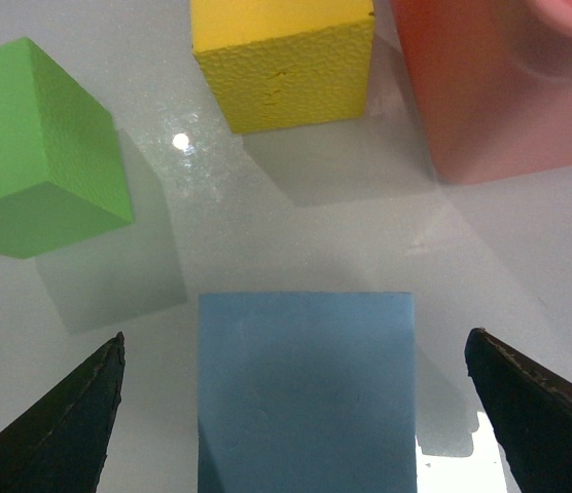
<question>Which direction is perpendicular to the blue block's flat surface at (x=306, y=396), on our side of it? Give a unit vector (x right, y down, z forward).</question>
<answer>x=-0.05, y=-0.18, z=-0.98</answer>
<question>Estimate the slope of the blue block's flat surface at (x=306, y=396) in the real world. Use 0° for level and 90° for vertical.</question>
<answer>3°</answer>
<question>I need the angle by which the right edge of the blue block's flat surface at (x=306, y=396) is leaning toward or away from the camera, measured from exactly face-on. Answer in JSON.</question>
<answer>{"direction": "none", "degrees": 0}</answer>
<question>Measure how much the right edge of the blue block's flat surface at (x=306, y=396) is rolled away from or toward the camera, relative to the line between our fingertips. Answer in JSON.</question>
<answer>{"direction": "toward", "degrees": 9}</answer>
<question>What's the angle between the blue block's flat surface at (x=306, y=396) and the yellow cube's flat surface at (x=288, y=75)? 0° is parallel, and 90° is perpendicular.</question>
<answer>89°</answer>
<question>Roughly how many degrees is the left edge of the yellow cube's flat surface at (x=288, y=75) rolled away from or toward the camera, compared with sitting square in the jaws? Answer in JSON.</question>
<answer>{"direction": "toward", "degrees": 3}</answer>
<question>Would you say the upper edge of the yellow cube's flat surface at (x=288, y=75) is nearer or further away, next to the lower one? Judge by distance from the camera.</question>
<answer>Nearer</answer>
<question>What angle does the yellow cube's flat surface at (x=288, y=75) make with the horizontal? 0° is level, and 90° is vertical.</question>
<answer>88°</answer>
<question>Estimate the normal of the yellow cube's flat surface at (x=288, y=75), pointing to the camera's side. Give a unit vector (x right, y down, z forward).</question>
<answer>x=0.06, y=0.98, z=-0.20</answer>
